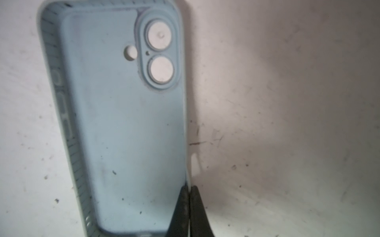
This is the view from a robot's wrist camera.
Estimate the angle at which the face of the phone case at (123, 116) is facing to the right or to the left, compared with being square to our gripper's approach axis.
0°.
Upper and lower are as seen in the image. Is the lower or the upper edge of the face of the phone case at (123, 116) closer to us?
Upper.
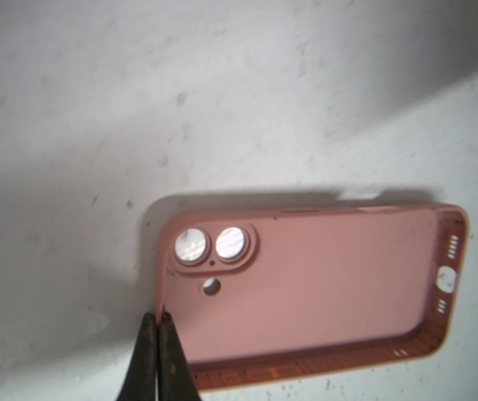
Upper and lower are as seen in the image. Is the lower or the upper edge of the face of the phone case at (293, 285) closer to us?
Upper.
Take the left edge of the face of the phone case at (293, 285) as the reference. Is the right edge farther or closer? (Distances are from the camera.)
Farther.
